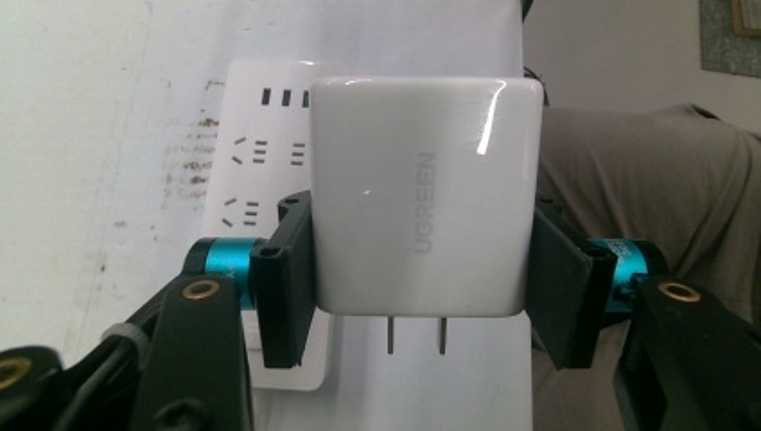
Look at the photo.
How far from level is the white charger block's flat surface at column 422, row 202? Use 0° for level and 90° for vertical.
26 degrees
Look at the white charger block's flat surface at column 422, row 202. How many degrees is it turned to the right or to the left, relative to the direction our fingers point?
1 degree left
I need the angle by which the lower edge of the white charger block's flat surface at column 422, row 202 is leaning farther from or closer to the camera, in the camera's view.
11 degrees farther
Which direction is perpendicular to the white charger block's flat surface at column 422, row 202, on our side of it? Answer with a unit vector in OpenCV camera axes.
x=-0.03, y=0.22, z=-0.98
